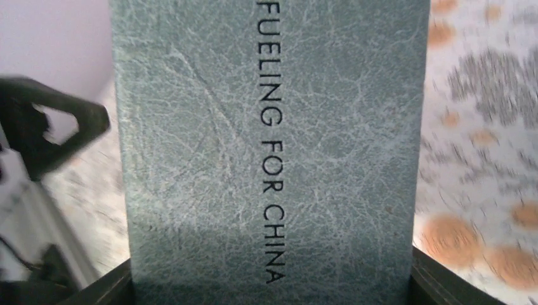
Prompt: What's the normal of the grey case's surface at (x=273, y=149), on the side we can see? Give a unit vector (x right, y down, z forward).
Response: [0.01, 0.11, -0.99]

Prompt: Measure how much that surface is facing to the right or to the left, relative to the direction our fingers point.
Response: 3° right.

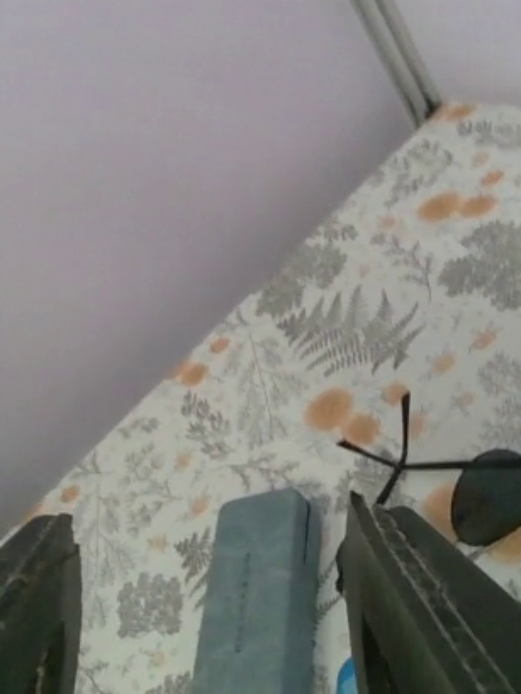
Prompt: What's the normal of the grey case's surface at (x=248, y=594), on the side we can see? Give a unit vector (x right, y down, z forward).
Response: [-0.50, -0.63, -0.59]

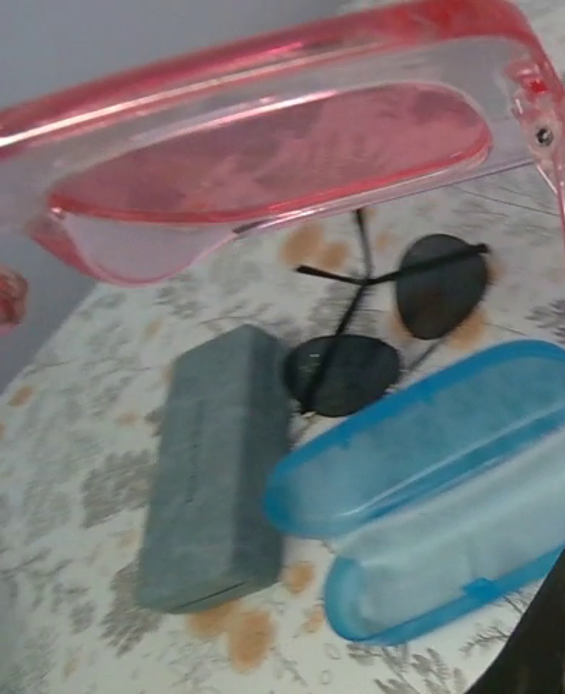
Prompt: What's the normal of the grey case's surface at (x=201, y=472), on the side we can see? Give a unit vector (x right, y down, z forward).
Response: [-0.68, -0.45, -0.58]

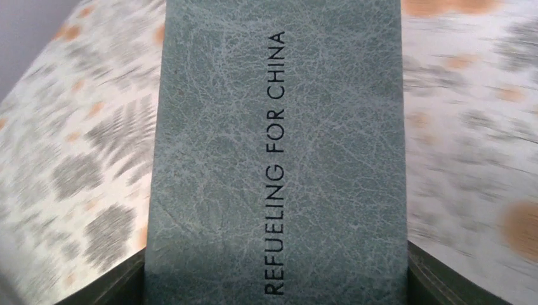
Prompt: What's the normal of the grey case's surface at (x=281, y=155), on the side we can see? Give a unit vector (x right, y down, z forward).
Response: [-0.02, -0.14, -0.99]

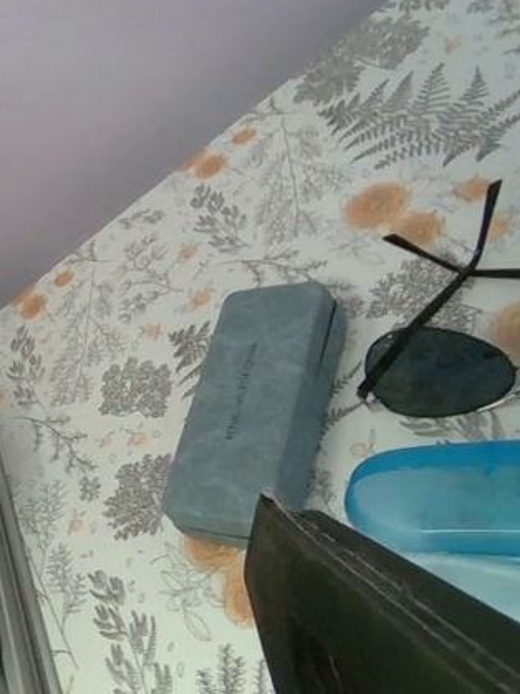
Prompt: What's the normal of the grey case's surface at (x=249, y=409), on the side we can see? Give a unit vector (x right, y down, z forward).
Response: [-0.42, -0.58, -0.70]

